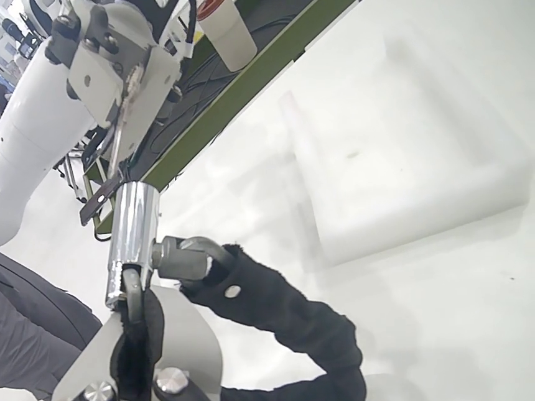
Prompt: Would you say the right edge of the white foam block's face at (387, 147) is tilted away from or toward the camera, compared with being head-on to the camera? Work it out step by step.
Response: Normal (right, down, forward): [-0.39, -0.60, -0.69]
Result: Toward the camera.

